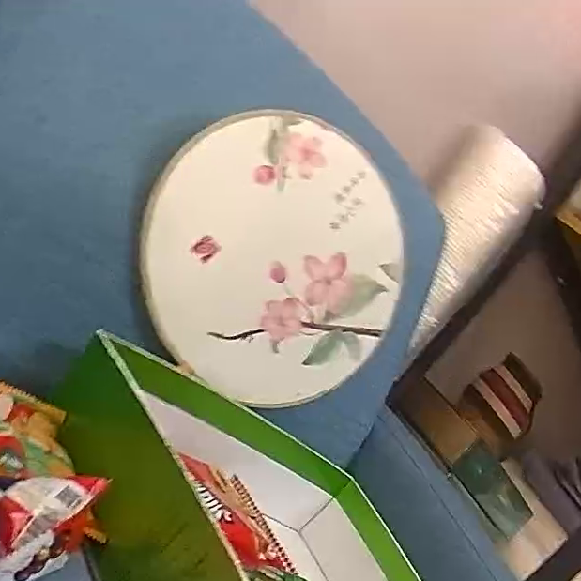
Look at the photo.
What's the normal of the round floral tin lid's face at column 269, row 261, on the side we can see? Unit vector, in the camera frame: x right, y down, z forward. (0.53, 0.28, -0.80)
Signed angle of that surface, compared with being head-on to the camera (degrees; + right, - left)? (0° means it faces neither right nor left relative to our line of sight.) 32
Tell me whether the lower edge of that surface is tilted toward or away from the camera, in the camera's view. away
